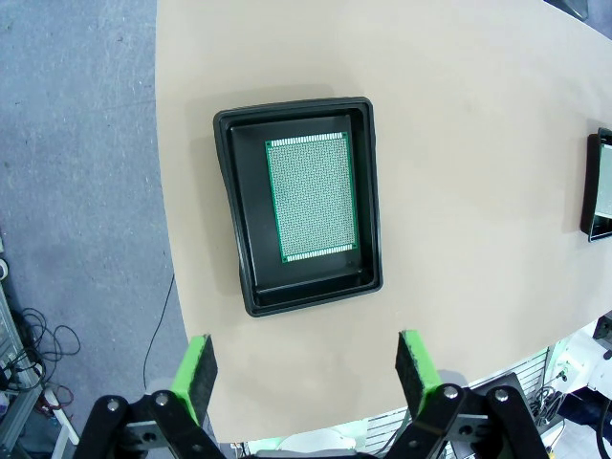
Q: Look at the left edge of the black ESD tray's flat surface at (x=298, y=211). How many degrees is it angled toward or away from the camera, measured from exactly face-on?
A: 13° toward.
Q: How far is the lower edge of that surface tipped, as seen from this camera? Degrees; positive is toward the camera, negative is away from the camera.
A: -12
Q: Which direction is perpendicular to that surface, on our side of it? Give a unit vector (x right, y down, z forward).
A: (0.23, 0.25, -0.94)
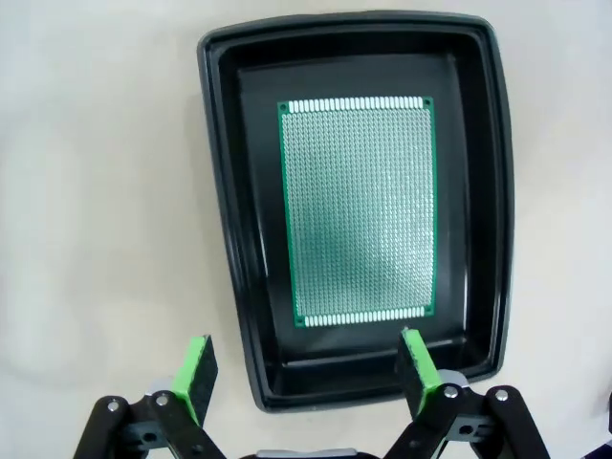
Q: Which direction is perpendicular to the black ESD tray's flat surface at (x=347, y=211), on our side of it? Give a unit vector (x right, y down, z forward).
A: (0.01, 0.21, -0.98)
